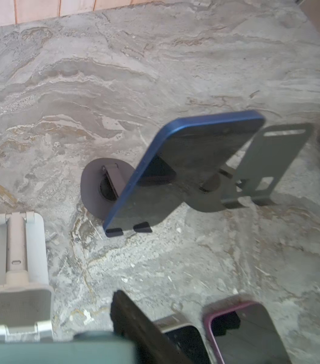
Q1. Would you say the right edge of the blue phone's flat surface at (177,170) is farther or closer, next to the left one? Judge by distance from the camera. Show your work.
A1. Normal (right, down, forward): (0.43, 0.80, -0.42)
Result: Farther.

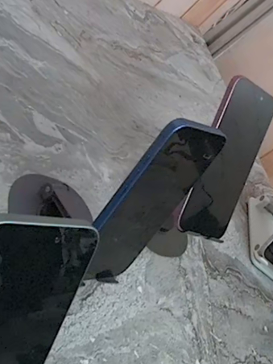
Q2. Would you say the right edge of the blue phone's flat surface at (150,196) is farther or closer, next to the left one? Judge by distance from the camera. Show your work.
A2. Normal (right, down, forward): (0.53, 0.69, -0.48)
Result: Farther.

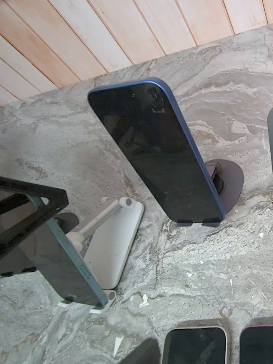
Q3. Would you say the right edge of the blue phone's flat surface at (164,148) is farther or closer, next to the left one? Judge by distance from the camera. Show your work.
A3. Normal (right, down, forward): (-0.46, 0.67, -0.59)
Result: Closer.

